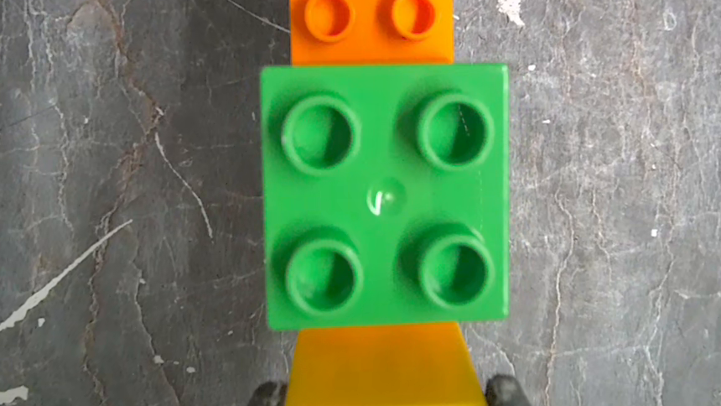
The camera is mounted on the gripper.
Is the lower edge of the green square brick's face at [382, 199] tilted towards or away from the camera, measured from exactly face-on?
away
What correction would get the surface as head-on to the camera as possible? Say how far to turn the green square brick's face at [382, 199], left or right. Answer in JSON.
{"turn": "left", "degrees": 3}
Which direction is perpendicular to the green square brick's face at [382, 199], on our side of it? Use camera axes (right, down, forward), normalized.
(0.01, 0.22, -0.98)
